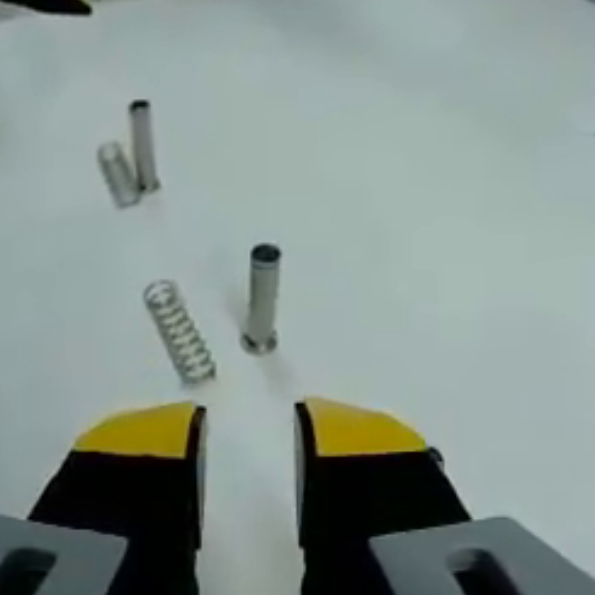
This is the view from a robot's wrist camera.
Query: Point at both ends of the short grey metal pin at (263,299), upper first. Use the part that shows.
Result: (267,244) and (258,353)
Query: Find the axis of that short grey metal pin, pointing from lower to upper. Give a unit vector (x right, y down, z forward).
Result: (0.10, -0.64, -0.76)
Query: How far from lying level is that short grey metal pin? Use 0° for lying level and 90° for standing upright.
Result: 89 degrees
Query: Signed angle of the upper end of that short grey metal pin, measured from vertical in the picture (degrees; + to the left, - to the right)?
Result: -5
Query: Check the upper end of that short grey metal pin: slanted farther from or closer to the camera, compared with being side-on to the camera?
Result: closer
